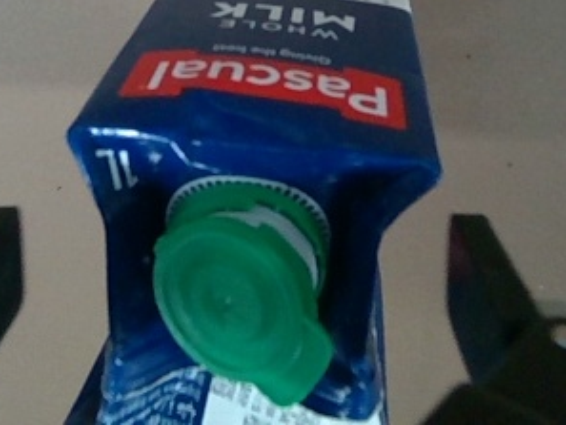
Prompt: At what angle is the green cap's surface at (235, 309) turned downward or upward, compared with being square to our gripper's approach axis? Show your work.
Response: Normal (right, down, forward): x=-0.32, y=0.41, z=-0.85
Fingers: x=0.00, y=-0.39, z=0.92
Result: Down by 3 deg.

